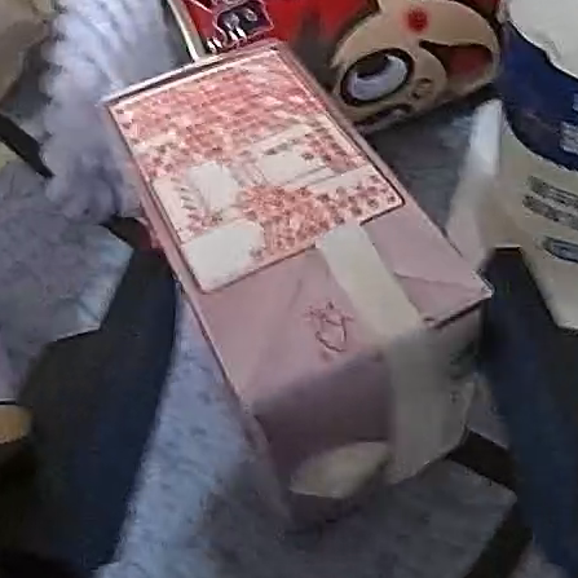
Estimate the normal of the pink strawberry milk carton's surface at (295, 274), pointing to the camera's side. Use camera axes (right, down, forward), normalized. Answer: (-0.15, -0.55, -0.82)
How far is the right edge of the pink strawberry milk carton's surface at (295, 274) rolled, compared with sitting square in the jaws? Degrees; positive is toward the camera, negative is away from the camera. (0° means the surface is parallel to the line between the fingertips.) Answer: 7
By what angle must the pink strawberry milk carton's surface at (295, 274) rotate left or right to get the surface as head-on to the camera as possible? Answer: Turn it right by 10°
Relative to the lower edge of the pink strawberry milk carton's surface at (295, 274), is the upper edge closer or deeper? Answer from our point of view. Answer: Deeper
